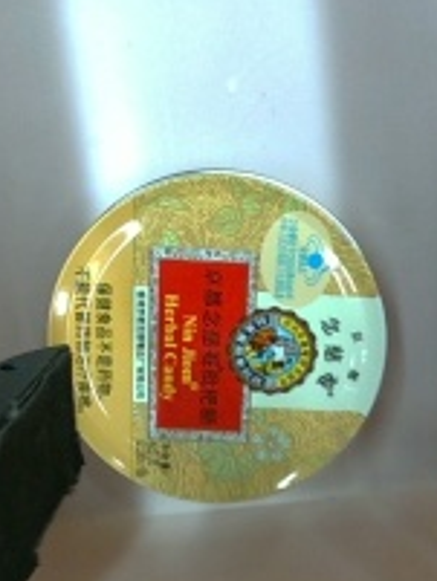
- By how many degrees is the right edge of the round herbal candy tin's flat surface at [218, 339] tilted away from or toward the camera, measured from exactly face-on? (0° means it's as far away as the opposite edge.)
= Toward by 3°
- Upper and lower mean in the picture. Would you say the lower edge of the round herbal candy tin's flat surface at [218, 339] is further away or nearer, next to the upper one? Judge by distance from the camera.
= Further away
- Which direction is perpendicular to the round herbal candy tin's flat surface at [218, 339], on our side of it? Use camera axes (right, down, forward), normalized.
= x=-0.05, y=0.15, z=-0.99
